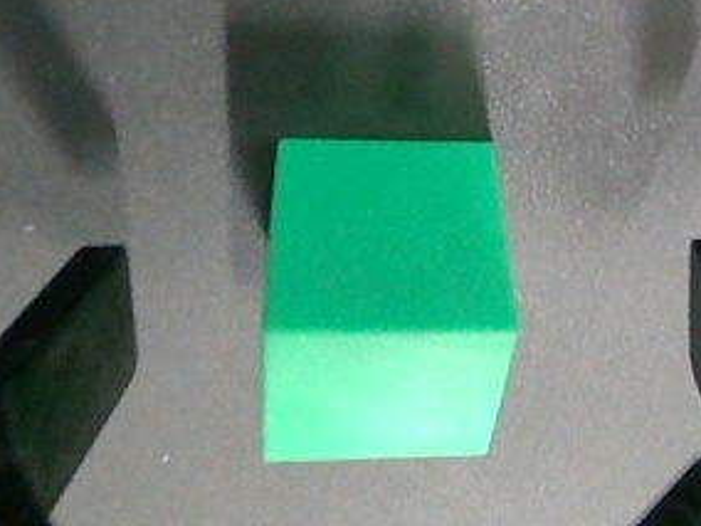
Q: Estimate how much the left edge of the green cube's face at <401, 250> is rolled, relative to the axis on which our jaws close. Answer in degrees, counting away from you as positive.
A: -8
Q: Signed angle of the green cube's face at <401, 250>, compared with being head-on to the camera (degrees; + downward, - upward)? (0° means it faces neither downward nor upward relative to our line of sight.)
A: -32
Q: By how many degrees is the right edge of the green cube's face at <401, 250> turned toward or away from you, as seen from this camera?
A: 4 degrees away.
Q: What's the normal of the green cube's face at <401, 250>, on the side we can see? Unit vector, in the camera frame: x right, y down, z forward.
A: (0.03, -0.52, -0.85)
